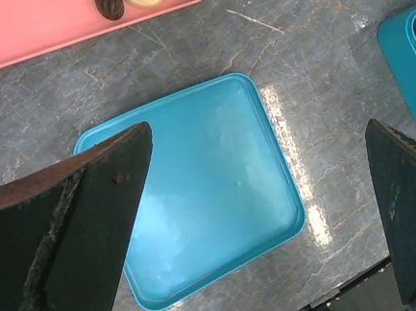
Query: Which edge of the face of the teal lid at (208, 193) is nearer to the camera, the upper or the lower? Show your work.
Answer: Normal (right, down, forward): [0.17, 0.13, -0.98]
Result: the upper edge
